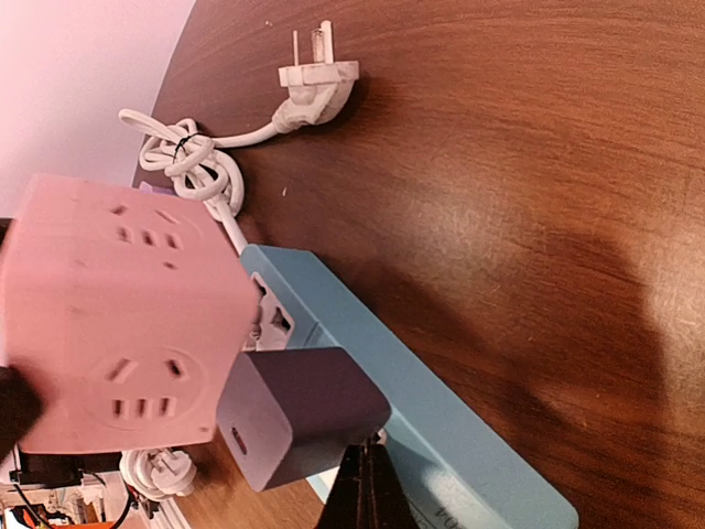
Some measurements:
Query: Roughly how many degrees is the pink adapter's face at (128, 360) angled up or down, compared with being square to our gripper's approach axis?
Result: Down by 14 deg
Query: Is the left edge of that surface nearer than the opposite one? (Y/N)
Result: Y
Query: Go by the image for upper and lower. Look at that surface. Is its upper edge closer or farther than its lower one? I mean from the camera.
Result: Closer
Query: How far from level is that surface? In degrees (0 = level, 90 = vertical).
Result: 88 deg
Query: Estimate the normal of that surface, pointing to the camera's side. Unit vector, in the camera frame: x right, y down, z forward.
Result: [0.59, 0.48, -0.65]
